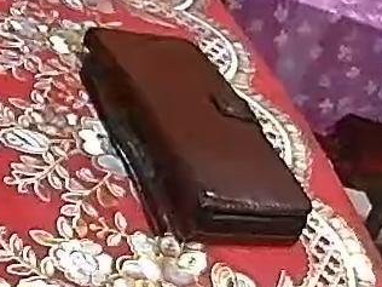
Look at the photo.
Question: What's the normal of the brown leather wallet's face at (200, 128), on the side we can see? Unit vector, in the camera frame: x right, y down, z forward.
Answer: [0.36, -0.80, -0.48]

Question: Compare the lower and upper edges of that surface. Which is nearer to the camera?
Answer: lower

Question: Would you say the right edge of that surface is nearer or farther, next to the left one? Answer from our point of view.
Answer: farther

